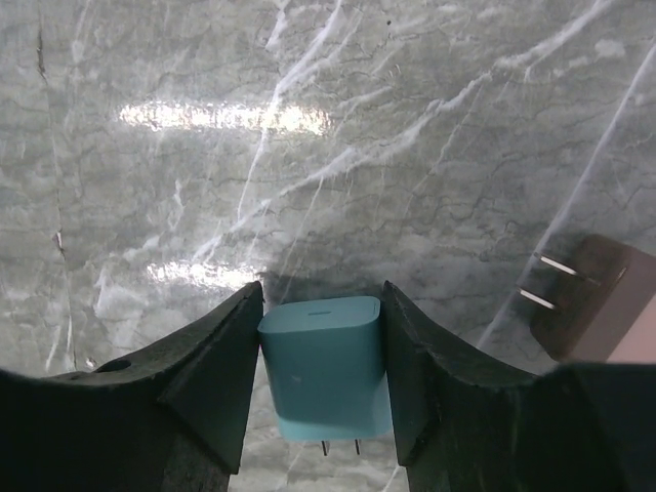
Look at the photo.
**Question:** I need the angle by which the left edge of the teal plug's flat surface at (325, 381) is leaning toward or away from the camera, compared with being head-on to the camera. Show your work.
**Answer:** Normal (right, down, forward): x=-0.11, y=0.22, z=-0.97
Result: Away from the camera by 7°

